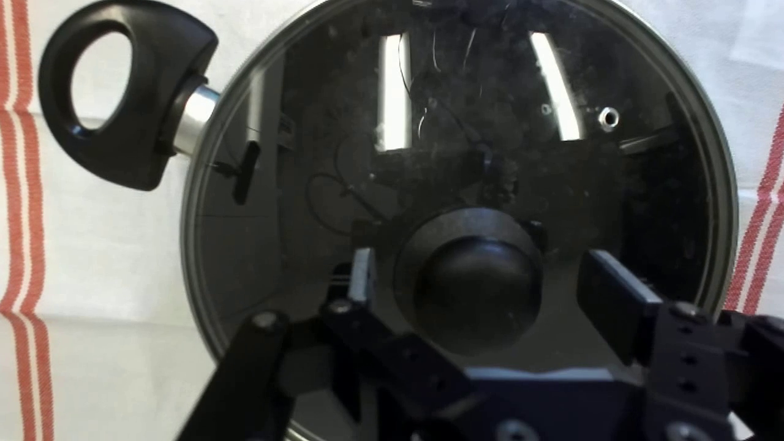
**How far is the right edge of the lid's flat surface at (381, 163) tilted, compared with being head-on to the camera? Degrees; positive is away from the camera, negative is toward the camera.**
-7

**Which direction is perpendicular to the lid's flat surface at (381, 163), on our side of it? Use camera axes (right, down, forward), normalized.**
[-0.10, 0.22, -0.97]

